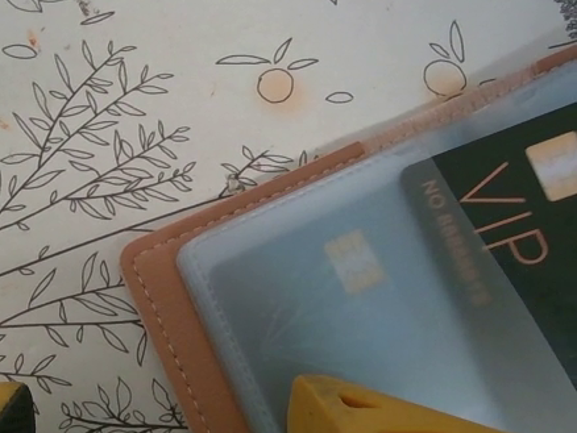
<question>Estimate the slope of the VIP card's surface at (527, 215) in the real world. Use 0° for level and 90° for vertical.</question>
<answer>20°.</answer>
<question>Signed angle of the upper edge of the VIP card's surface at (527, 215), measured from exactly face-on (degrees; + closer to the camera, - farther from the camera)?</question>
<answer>0</answer>
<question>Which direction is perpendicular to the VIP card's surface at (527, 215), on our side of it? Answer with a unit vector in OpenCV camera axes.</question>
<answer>(-0.01, 0.01, -1.00)</answer>
